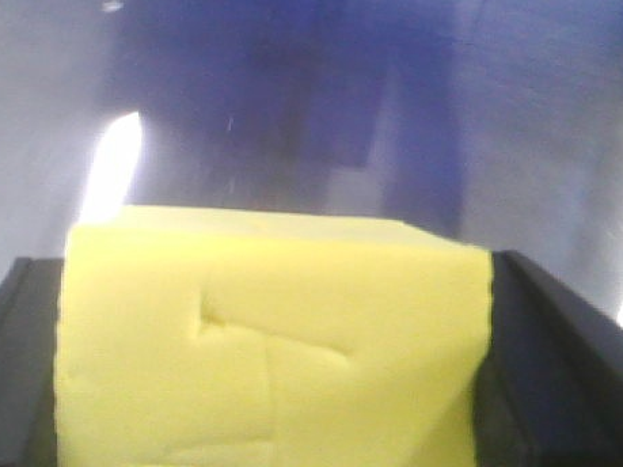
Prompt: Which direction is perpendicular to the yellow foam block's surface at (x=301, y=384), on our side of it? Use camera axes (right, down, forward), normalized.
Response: (0.24, 0.01, -0.97)

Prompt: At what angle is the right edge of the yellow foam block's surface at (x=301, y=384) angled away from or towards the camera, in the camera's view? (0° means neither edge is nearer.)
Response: 13 degrees away.

